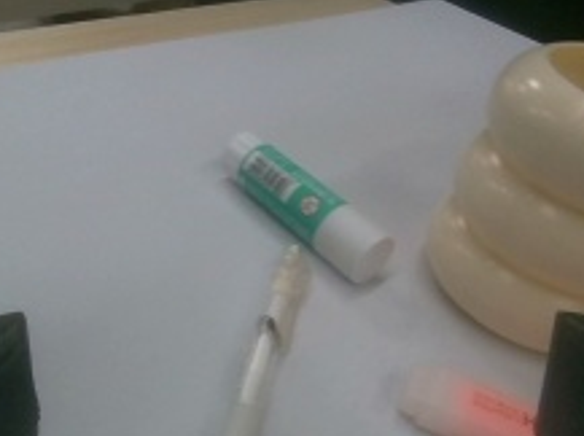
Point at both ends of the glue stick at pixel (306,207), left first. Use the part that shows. (230,144) and (383,270)
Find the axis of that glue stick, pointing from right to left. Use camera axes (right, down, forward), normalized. (-0.65, -0.55, 0.52)
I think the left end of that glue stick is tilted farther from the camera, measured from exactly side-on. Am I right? yes
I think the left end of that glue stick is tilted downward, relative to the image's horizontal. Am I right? no
